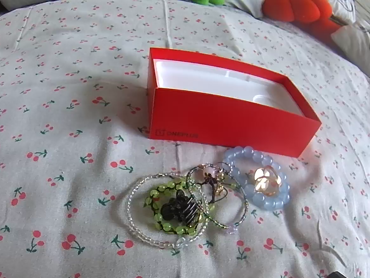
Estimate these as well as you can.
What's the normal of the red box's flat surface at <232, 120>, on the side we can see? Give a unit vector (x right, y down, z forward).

(0.11, 0.68, -0.73)

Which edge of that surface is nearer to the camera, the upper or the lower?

upper

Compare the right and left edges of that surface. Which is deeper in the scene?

right

